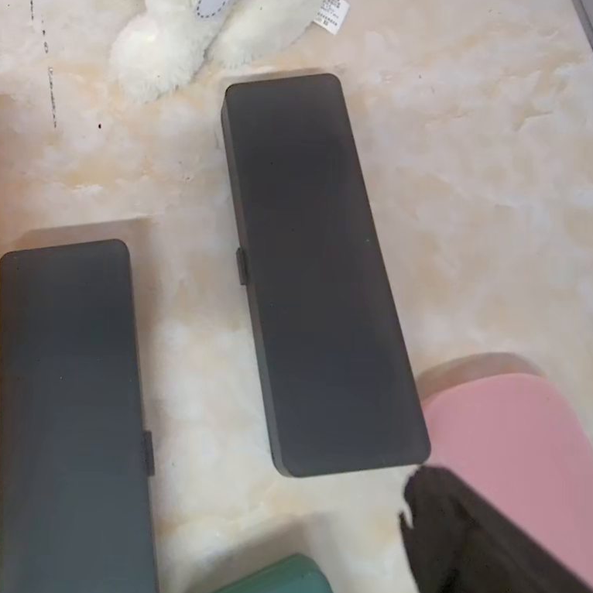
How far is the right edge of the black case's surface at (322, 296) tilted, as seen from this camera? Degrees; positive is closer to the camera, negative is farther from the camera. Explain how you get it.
Normal (right, down, forward): [0.21, -0.25, -0.95]
Result: -15
